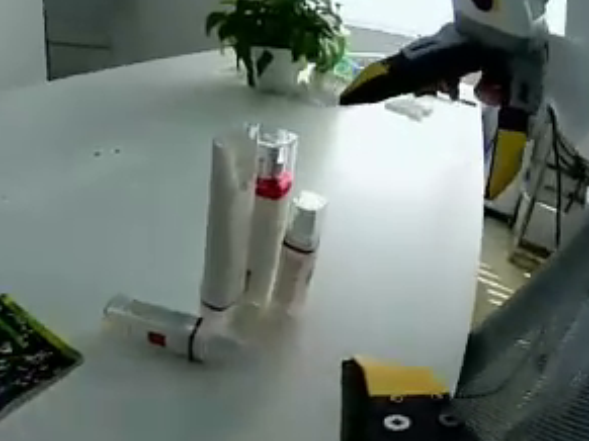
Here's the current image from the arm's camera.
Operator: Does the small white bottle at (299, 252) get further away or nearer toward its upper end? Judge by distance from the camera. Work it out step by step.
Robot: Ends: upper (311, 191); lower (283, 311)
Axis, lower to upper (right, down, forward): (0.17, -0.88, -0.45)
Result: nearer
